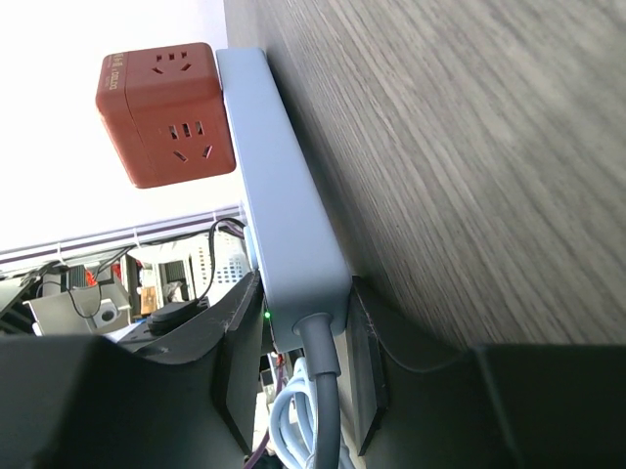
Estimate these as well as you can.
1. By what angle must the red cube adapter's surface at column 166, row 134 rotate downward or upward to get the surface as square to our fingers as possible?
turn it 1° upward
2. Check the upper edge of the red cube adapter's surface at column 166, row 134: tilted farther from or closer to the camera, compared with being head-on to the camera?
closer to the camera
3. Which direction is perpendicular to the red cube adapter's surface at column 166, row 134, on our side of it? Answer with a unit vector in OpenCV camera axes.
x=0.28, y=0.75, z=-0.60
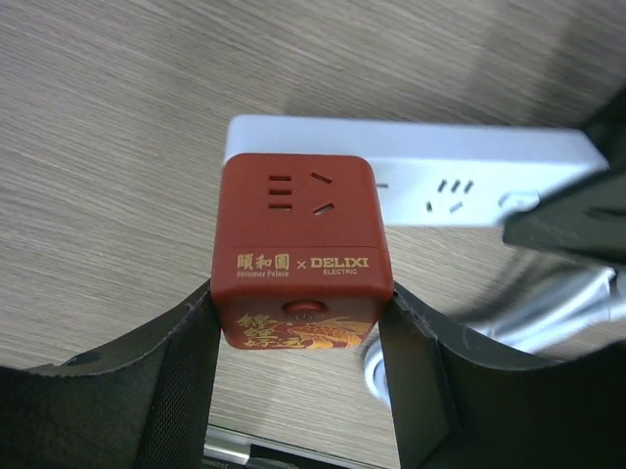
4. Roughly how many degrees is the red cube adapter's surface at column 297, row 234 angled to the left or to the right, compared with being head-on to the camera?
3° to the right
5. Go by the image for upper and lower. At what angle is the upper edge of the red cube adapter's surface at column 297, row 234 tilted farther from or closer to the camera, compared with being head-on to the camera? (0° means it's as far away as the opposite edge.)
33° farther from the camera
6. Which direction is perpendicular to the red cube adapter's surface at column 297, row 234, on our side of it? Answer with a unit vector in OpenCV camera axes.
x=0.08, y=-0.55, z=-0.83
